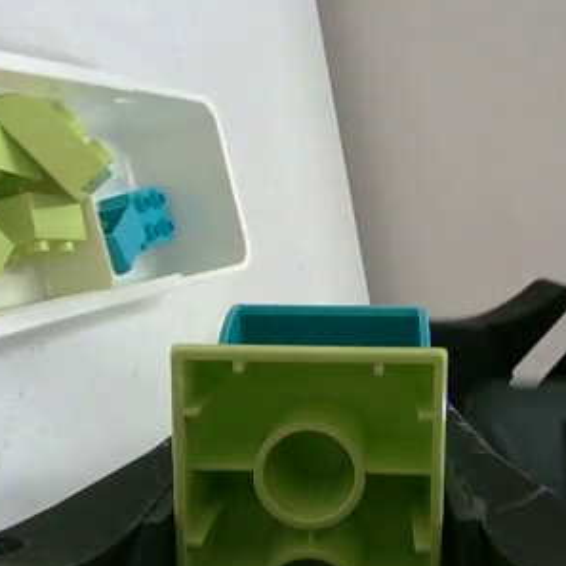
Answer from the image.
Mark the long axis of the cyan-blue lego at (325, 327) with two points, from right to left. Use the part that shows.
(429, 327) and (220, 326)
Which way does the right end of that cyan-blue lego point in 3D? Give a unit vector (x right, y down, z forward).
(0.99, 0.00, -0.16)
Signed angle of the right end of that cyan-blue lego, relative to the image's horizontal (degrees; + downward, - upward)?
0
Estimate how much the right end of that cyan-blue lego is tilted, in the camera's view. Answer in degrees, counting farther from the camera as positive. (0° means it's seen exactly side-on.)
-6
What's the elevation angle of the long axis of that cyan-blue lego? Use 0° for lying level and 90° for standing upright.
71°
